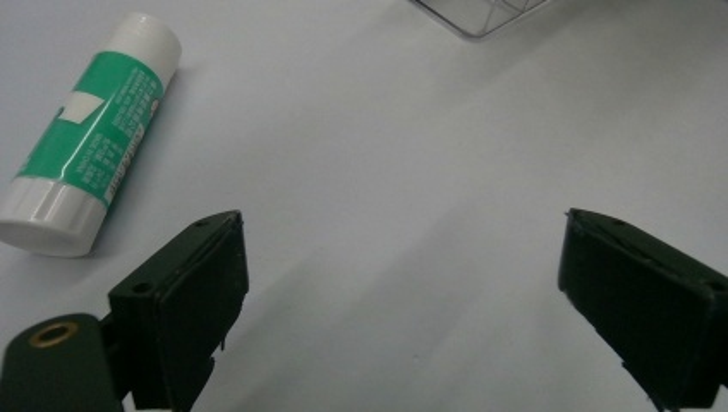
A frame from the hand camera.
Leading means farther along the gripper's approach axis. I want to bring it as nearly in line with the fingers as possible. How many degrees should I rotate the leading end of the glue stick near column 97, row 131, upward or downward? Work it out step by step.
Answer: Ends: upper column 161, row 21; lower column 28, row 250
Axis, lower to upper (right, down, forward): [0.06, -0.85, 0.51]
Fingers: [0.00, -0.30, 0.95]
Result: turn it down by 41°
